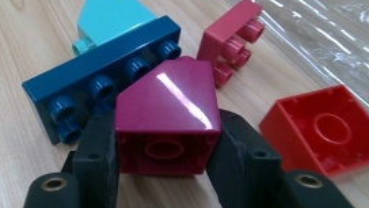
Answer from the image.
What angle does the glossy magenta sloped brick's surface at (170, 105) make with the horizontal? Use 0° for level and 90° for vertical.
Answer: 3 deg
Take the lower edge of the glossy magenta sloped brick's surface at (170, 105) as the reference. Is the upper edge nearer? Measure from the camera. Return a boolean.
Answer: false
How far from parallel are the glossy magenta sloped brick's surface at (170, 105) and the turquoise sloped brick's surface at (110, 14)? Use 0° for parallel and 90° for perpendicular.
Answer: 3 deg
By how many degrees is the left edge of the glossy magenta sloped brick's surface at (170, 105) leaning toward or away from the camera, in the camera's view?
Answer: 6 deg toward the camera
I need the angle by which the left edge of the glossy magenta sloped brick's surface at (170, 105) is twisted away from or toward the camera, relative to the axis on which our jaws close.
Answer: 0 deg
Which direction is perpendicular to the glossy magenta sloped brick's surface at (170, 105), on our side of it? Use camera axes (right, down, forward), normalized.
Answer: (0.13, -0.54, -0.83)
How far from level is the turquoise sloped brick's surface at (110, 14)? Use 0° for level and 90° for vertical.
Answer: 0 deg
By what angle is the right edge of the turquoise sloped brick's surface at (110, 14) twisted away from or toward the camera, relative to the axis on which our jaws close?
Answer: 2 deg away from the camera
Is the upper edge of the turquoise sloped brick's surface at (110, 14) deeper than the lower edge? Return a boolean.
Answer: true
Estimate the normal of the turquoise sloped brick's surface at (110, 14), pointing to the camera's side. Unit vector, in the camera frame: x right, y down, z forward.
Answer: (0.17, -0.57, -0.81)
